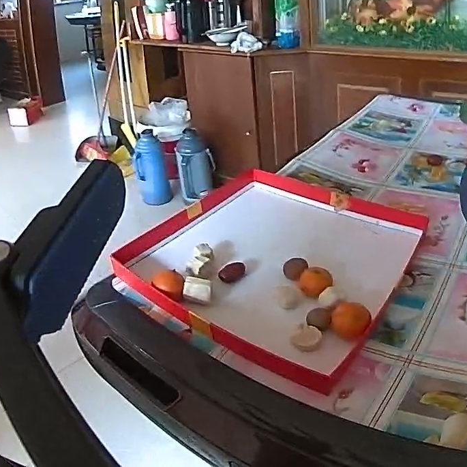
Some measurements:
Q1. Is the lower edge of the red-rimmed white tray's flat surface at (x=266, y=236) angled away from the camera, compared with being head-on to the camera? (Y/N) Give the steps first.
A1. Normal (right, down, forward): x=-0.05, y=-0.80, z=-0.59
Result: N

